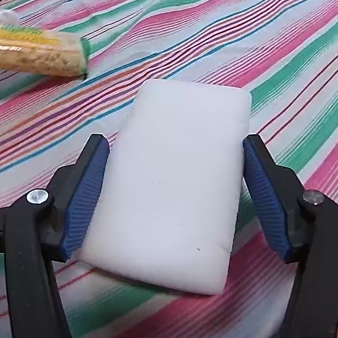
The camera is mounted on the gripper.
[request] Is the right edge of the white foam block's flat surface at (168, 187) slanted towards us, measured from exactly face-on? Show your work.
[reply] Normal (right, down, forward): (-0.13, -0.43, -0.89)
Result: Yep
